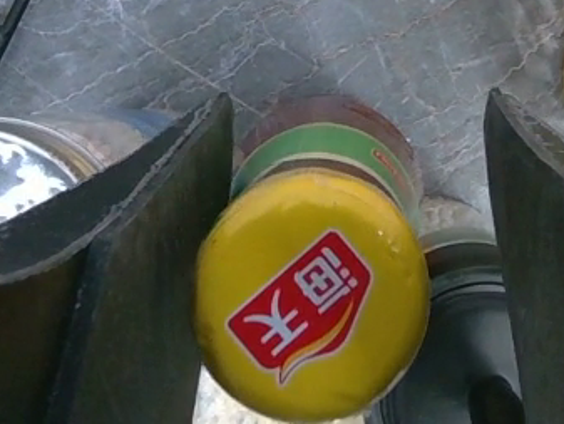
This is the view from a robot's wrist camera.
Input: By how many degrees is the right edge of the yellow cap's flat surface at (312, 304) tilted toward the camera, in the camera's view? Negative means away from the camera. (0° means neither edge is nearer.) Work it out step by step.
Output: Normal (right, down, forward): (-0.10, 0.14, -0.99)
Result: 3
